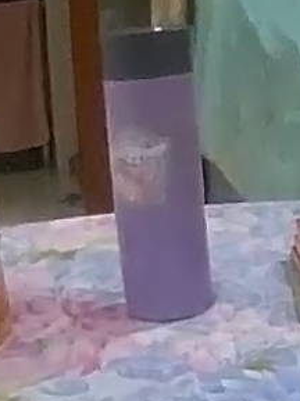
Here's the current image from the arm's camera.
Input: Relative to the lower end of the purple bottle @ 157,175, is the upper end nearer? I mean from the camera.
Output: Yes.
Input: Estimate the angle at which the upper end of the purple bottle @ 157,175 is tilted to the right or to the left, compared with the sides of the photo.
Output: 4 degrees left.
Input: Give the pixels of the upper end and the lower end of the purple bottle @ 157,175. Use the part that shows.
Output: 148,29 and 170,321
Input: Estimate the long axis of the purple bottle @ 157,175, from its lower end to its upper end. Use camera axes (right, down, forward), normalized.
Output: [-0.09, -0.98, -0.19]
